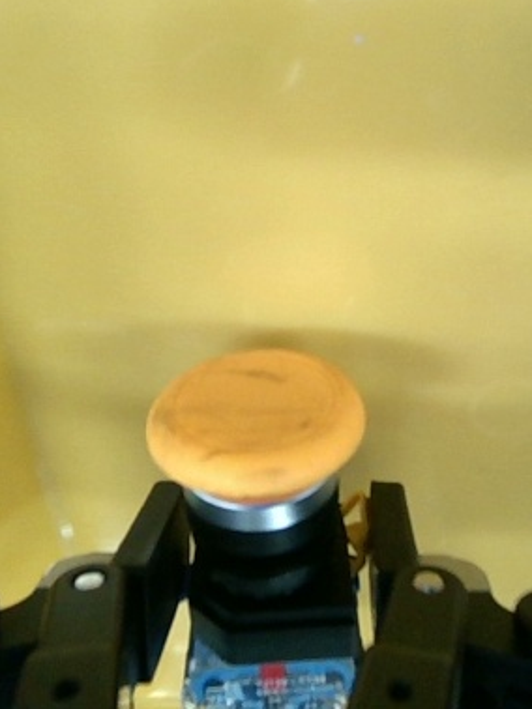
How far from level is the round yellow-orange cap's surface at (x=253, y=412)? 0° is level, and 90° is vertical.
88 degrees

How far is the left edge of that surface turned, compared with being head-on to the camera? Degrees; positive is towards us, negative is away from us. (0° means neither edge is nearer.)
-5

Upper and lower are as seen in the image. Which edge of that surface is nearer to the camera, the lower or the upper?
Lower

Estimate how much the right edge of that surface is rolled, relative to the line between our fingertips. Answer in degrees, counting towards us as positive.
0

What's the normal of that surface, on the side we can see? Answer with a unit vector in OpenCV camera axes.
[-0.05, -0.83, -0.56]

